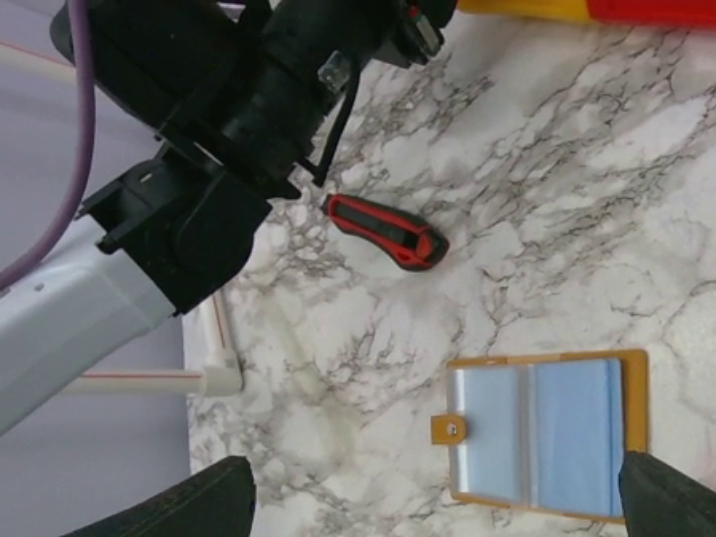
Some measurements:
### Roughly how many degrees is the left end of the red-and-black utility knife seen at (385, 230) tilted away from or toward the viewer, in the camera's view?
51 degrees away.

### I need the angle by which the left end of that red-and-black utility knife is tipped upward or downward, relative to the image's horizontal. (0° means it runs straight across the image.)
25 degrees up.

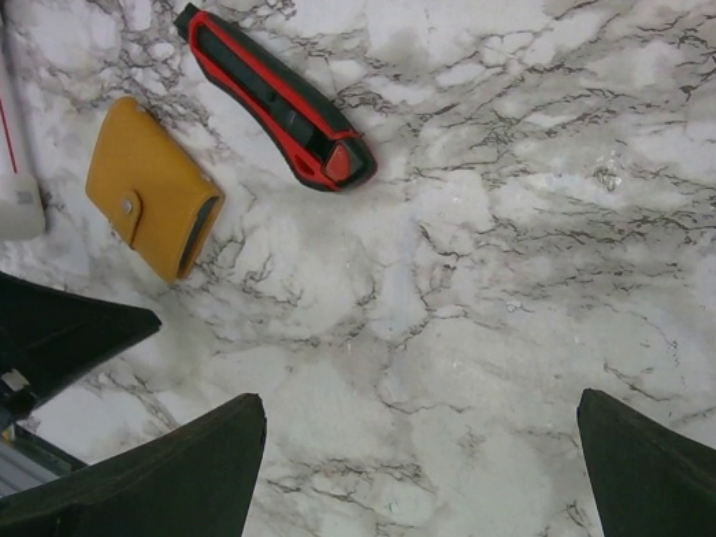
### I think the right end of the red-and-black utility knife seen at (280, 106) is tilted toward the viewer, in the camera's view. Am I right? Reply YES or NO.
YES

